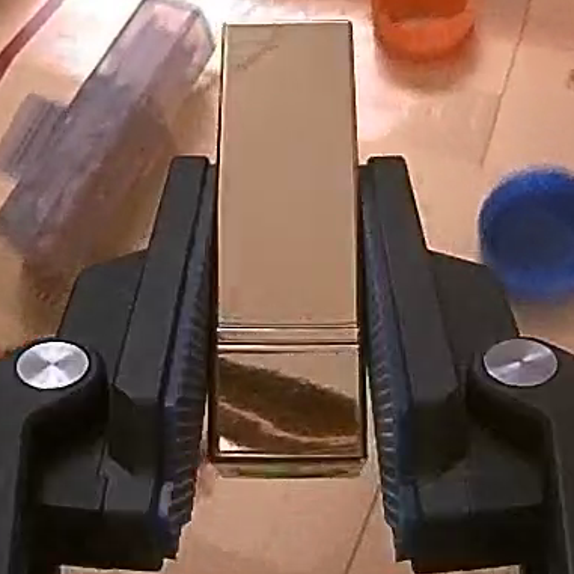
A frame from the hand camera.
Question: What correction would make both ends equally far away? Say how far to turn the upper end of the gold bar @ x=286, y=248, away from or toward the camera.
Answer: Turn it 22 degrees toward the camera.

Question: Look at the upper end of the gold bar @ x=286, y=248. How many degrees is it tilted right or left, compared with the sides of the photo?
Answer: 1 degree left.

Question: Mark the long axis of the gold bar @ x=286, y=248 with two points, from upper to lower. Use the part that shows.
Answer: x=284, y=21 and x=288, y=474

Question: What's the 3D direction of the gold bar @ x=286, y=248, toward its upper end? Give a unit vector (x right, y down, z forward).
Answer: (-0.01, -0.95, 0.31)

